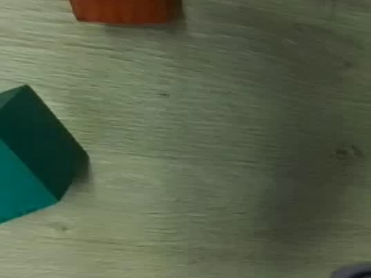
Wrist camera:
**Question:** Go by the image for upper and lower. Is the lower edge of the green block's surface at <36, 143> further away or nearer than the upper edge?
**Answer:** nearer

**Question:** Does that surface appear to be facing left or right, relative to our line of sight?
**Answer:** right

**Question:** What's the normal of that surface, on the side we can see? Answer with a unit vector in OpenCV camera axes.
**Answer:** [0.86, -0.37, -0.36]

